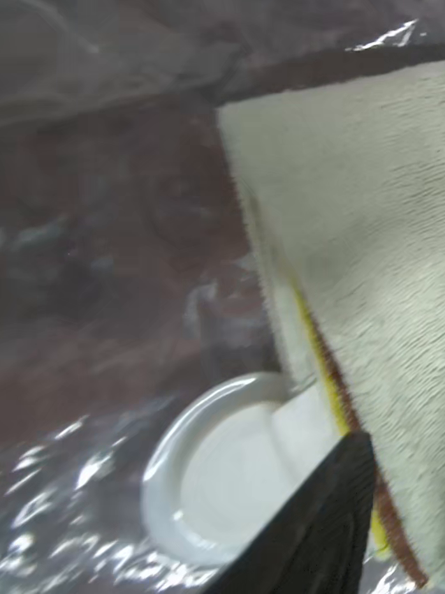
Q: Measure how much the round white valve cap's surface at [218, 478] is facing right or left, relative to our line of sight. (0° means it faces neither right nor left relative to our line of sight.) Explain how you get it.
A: Normal (right, down, forward): (-0.08, 0.14, -0.99)
Result: 2° left
